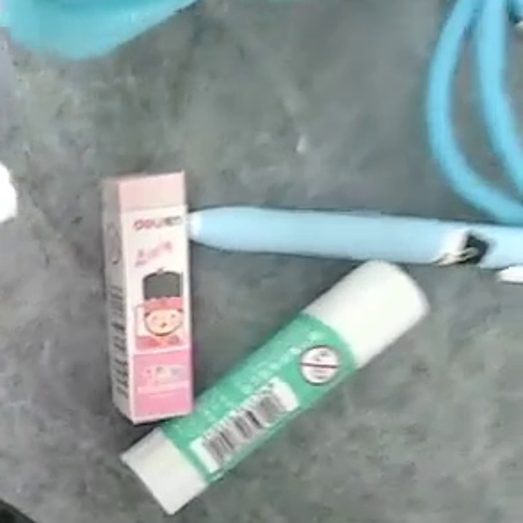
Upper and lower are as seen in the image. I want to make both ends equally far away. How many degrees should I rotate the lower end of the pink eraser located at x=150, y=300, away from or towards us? turn it 7° towards us
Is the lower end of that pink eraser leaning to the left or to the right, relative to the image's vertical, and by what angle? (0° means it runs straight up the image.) 2° to the right
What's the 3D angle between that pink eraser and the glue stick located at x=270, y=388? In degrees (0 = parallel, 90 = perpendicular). 57°
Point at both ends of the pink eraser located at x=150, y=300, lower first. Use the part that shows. x=153, y=422 and x=146, y=174
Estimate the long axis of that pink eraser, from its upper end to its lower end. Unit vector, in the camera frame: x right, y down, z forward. x=0.03, y=1.00, z=0.08
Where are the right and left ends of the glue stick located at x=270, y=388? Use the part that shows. x=407, y=276 and x=147, y=489
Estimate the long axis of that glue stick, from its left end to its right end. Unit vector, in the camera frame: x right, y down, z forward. x=0.70, y=-0.60, z=0.38
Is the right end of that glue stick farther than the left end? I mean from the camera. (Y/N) Y
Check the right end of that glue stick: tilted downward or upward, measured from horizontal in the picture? upward
